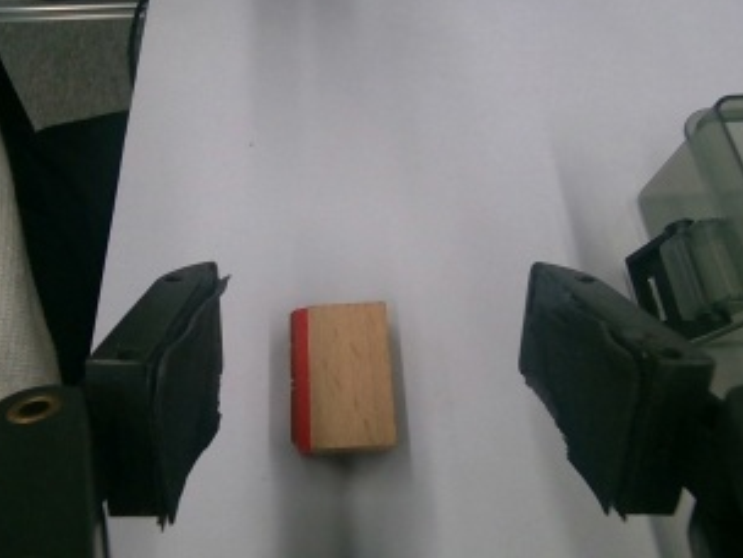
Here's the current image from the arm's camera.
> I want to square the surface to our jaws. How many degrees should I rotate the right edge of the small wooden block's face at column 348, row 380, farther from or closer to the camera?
turn it 3 degrees farther from the camera
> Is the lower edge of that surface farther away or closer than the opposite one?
closer
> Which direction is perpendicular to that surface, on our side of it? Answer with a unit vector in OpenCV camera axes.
[0.03, -0.37, -0.93]
